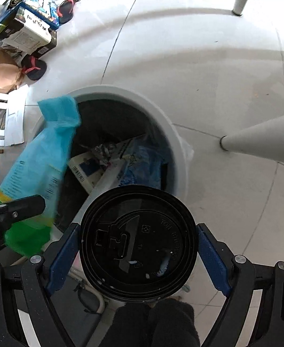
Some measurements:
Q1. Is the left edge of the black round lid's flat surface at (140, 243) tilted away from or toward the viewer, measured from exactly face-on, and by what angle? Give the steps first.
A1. Normal (right, down, forward): x=0.04, y=-0.30, z=-0.95
Result: toward by 2°

